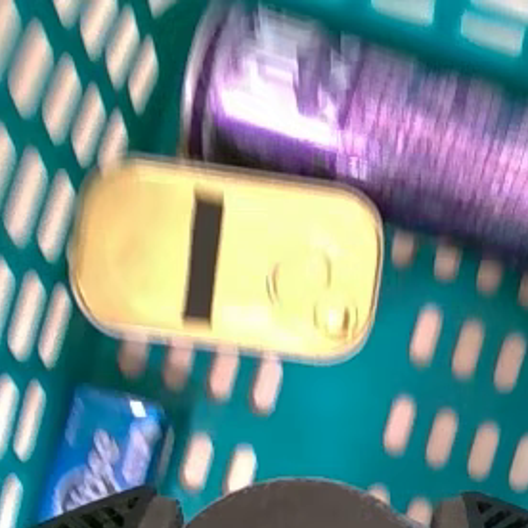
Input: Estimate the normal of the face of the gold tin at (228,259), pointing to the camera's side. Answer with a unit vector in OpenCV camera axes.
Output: [-0.05, -0.19, -0.98]
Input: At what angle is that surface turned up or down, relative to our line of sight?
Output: 11 degrees up
